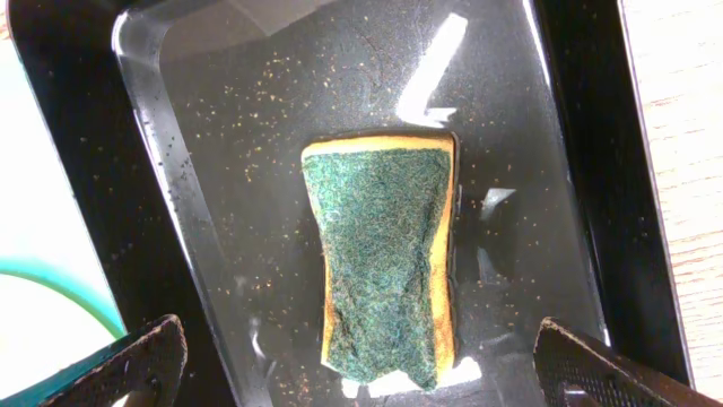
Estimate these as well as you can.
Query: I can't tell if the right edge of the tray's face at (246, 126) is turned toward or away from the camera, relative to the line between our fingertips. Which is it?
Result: Toward
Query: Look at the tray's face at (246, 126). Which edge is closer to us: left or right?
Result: Right
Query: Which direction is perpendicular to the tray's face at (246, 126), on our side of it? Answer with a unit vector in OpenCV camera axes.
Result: [-0.16, 0.17, -0.97]
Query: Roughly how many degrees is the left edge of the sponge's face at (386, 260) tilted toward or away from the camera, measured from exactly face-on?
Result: 1° away
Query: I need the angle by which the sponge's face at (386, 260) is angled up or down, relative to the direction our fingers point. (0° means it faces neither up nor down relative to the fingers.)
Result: 13° up
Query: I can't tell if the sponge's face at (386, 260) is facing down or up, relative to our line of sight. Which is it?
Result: Down
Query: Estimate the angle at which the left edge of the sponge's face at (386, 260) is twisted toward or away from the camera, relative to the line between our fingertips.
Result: 5° away
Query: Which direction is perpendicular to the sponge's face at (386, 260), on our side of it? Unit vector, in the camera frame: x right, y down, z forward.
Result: [-0.08, 0.21, -0.98]
